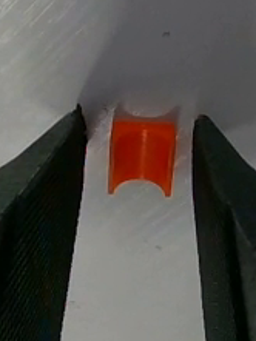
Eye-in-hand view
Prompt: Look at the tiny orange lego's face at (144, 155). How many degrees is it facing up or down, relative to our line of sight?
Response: down by 22°

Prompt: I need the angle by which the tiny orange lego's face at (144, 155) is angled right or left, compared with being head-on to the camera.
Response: right by 7°

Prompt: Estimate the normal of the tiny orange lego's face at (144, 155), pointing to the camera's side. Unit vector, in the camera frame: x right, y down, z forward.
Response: x=0.09, y=0.40, z=-0.91

